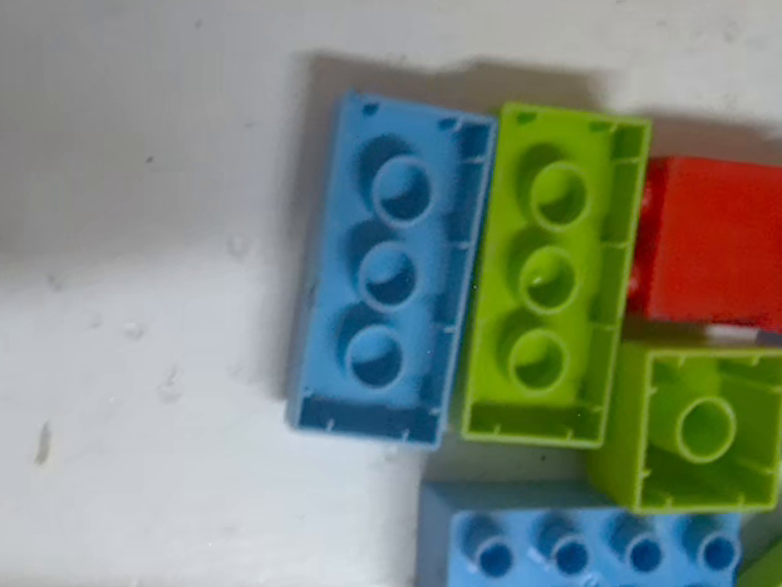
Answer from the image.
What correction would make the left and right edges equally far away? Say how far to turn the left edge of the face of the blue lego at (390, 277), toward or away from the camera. Turn it away from the camera by 17°.
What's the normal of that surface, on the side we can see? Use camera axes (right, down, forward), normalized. x=0.29, y=0.11, z=-0.95
